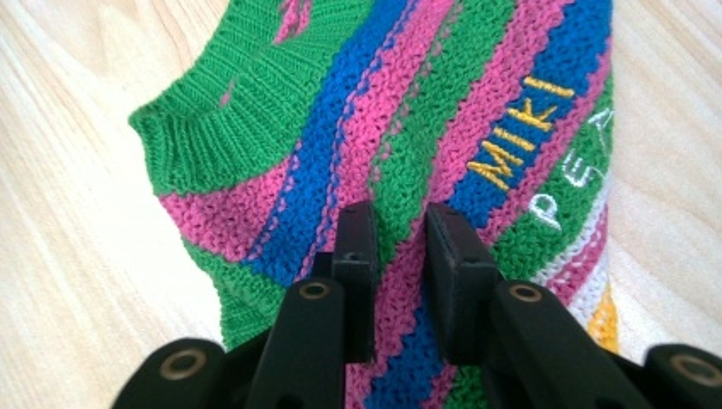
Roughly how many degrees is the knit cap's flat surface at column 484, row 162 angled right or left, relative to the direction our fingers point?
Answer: left by 4°
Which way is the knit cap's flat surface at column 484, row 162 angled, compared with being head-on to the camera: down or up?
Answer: up
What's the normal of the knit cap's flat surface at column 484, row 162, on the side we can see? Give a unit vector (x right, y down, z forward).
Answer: x=-0.06, y=-0.08, z=-1.00
